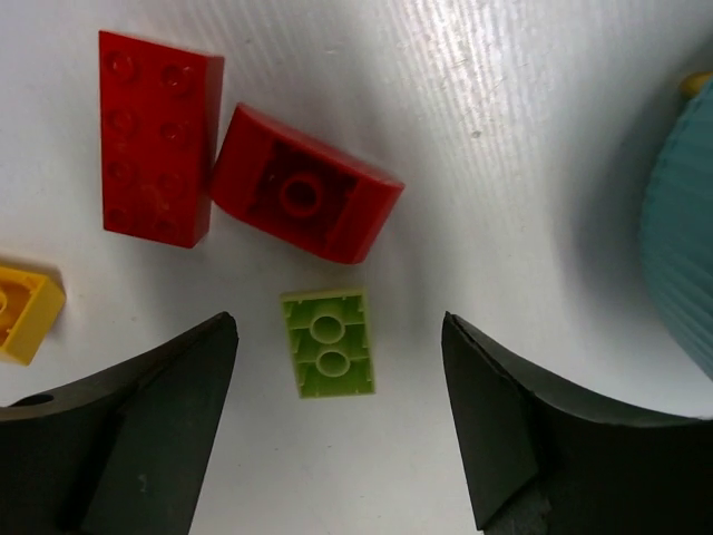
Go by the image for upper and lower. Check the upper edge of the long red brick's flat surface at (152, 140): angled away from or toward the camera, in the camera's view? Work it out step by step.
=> Normal (right, down, forward): x=-0.03, y=0.42, z=-0.91
Result: toward the camera
